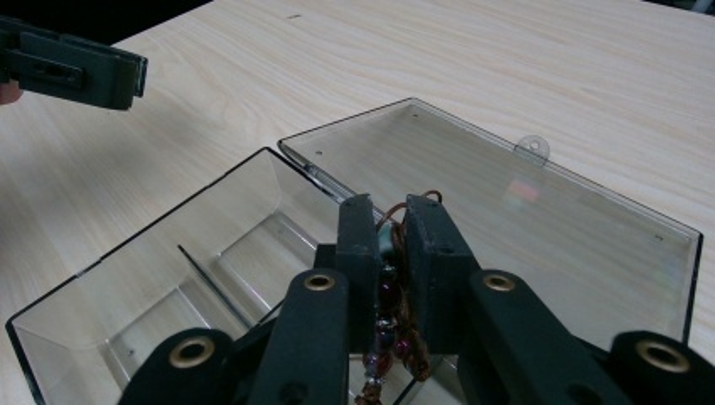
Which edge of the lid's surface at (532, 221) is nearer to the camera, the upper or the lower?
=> Lower
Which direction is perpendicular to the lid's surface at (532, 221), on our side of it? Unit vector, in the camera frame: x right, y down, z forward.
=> (-0.07, -0.62, -0.78)
